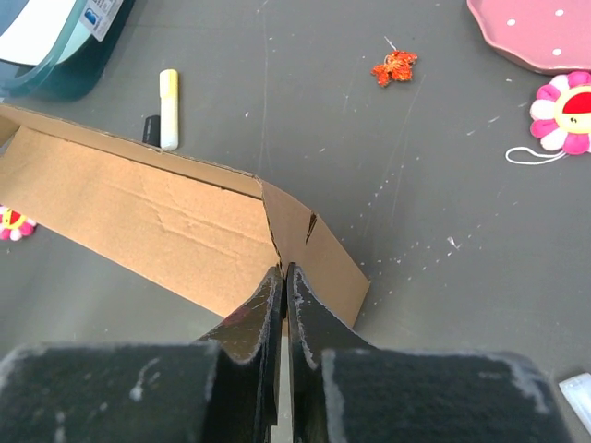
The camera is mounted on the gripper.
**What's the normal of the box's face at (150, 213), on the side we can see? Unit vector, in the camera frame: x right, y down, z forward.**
[-0.30, -0.36, -0.88]

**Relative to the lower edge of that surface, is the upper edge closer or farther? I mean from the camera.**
Farther

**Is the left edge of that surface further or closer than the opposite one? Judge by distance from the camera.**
Further

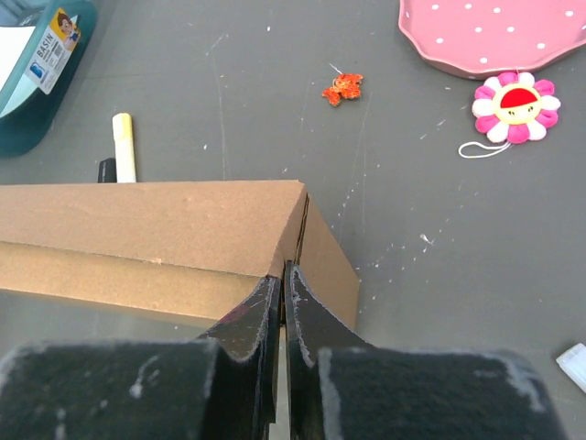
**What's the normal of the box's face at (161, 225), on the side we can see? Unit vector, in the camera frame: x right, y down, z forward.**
[-0.25, -0.63, -0.73]

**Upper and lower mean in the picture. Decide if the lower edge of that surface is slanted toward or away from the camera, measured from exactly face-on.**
Toward

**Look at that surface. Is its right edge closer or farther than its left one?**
Closer

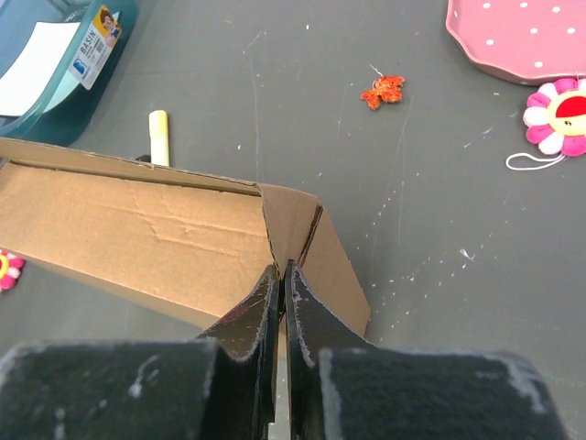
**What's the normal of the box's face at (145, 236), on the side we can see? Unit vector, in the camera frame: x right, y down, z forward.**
[-0.28, -0.49, -0.83]

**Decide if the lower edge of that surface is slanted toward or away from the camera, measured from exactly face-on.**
Toward

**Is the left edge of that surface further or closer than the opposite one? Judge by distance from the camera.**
Further

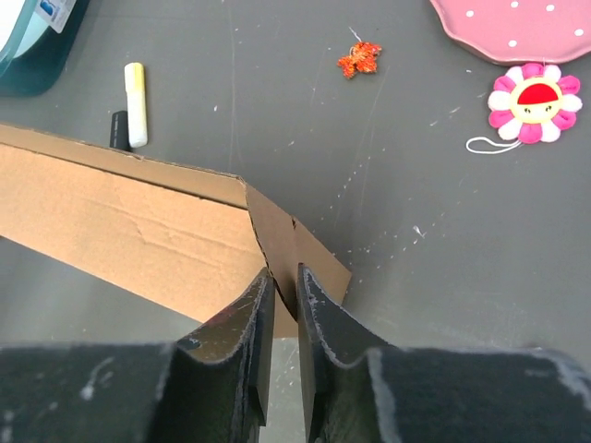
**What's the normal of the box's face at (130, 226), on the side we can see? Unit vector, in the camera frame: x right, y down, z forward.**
[-0.31, -0.20, -0.93]

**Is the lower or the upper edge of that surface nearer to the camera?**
Lower

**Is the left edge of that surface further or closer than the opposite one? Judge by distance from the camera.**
Further

